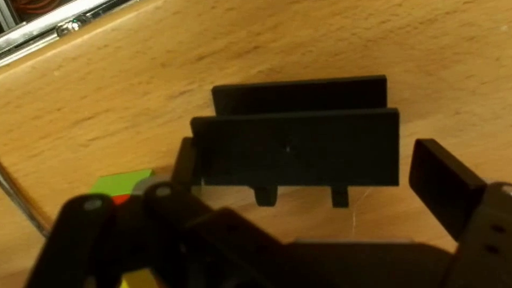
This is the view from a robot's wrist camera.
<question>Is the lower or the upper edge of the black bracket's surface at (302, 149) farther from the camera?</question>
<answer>lower</answer>
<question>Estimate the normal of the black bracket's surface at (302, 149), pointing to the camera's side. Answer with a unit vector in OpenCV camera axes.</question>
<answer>x=-0.12, y=0.46, z=-0.88</answer>
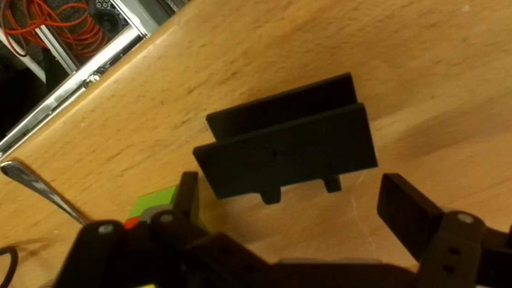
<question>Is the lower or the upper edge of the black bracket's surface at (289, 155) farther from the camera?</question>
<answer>lower</answer>
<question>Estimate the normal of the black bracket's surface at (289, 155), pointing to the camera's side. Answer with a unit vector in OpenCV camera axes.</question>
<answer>x=-0.05, y=0.57, z=-0.82</answer>
